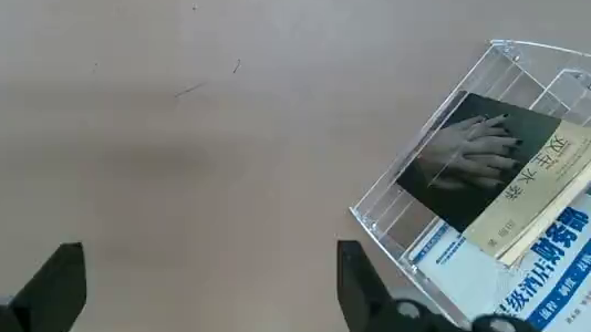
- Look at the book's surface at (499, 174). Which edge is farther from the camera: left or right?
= Left
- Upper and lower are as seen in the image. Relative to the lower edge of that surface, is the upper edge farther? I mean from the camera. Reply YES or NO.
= YES
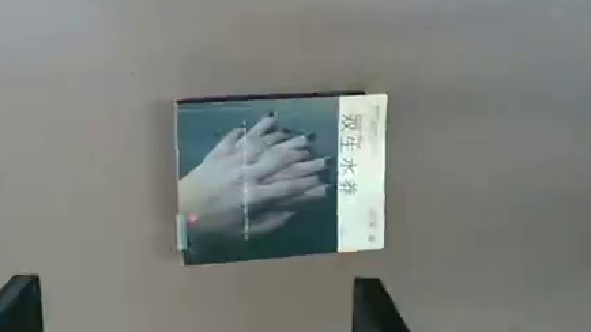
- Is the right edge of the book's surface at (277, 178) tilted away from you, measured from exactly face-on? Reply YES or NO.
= YES
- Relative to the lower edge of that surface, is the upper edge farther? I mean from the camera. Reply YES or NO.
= NO
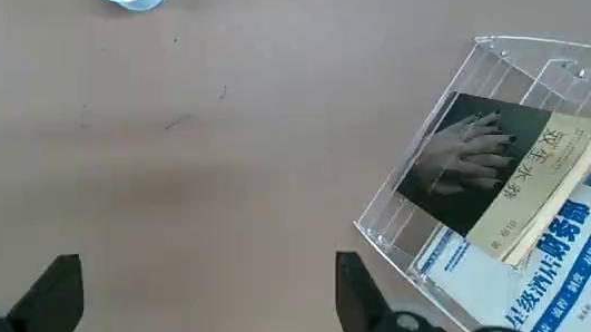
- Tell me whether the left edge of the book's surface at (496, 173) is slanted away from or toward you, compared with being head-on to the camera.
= Away
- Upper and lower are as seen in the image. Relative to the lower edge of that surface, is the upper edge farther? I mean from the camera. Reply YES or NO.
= YES
